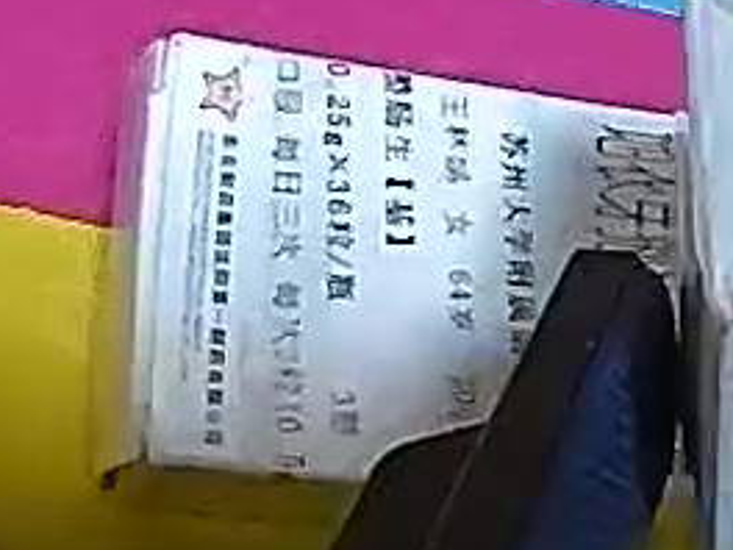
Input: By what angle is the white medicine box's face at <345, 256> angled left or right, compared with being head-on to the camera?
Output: 13 degrees right
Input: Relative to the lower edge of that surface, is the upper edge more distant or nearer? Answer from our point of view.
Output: More distant
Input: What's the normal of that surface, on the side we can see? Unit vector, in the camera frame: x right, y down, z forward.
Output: x=0.23, y=-0.22, z=-0.95
